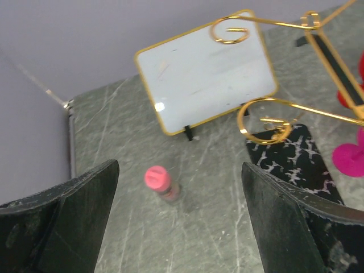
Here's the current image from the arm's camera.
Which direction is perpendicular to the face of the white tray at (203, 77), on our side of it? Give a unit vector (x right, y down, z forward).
x=0.06, y=0.10, z=-0.99
